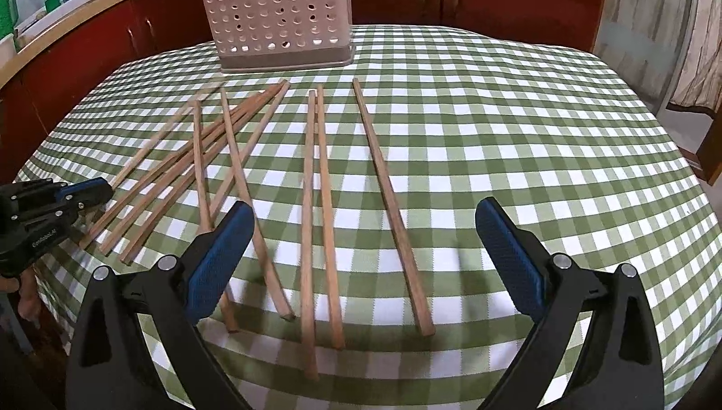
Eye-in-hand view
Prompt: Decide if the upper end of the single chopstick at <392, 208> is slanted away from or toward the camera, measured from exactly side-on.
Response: Away.

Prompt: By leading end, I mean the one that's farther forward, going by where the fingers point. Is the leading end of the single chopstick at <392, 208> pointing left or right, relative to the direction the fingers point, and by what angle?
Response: 10° left.

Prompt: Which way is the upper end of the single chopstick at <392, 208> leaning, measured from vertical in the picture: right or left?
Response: Left.

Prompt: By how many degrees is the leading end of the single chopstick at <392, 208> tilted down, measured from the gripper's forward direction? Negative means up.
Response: -23

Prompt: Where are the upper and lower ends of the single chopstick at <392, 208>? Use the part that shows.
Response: <354, 79> and <429, 335>

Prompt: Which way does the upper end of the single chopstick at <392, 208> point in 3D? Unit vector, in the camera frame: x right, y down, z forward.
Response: x=-0.16, y=-0.79, z=0.59

